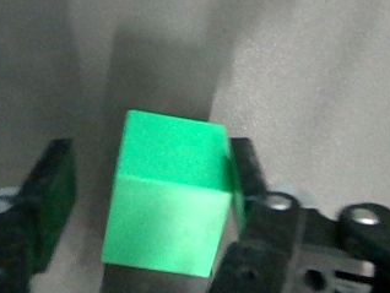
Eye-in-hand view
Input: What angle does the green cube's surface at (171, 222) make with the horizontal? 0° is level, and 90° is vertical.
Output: 4 degrees
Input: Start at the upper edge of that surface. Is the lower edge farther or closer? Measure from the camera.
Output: Farther
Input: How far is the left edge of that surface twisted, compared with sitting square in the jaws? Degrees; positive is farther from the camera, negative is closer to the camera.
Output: 0
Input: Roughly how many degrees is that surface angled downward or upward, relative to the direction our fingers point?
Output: Downward by 9 degrees
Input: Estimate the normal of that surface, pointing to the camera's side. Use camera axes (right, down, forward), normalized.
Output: (0.02, 0.52, -0.86)
